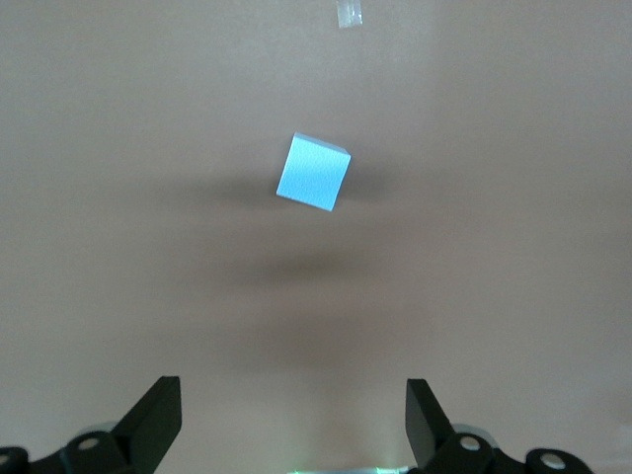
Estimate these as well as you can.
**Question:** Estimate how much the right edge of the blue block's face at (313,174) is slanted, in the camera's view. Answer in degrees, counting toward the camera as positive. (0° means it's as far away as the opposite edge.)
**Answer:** -1

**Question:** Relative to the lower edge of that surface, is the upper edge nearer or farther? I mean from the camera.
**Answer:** Nearer

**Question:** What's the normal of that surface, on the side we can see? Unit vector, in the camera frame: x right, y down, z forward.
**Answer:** (0.03, 0.30, -0.95)

